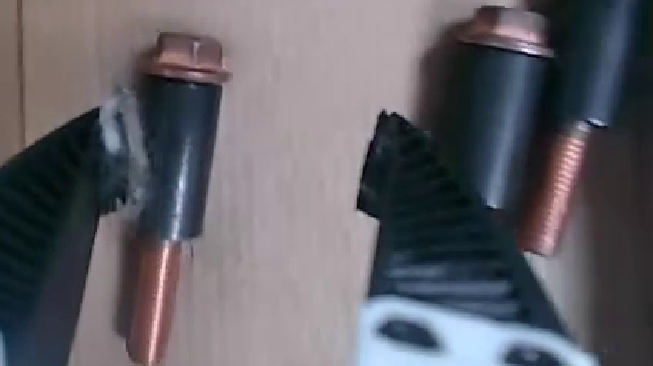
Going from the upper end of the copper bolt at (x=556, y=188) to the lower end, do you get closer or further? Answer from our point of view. Further
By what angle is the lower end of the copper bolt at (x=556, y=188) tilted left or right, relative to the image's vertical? Left by 16 degrees
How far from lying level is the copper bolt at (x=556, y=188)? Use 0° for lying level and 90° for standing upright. 7 degrees
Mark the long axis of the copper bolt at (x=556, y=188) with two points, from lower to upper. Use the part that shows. (x=536, y=255) and (x=576, y=122)
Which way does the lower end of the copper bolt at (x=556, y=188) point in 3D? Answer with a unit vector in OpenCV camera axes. x=-0.27, y=0.93, z=0.25
